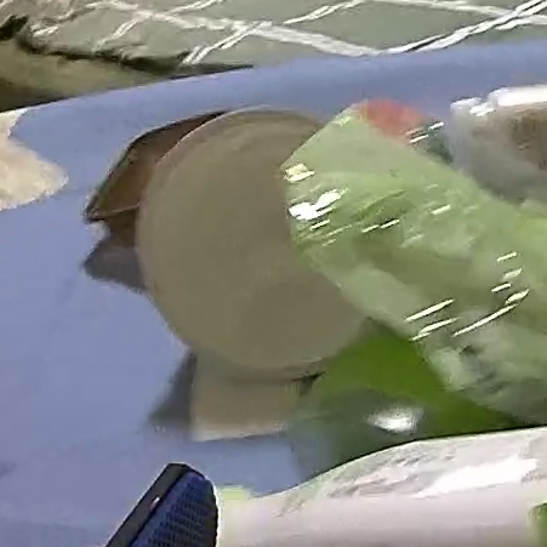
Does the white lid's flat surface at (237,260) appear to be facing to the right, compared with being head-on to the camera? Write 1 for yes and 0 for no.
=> 0
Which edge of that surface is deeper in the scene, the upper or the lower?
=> The lower edge.
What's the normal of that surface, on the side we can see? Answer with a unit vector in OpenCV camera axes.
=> (-0.16, 0.23, -0.96)
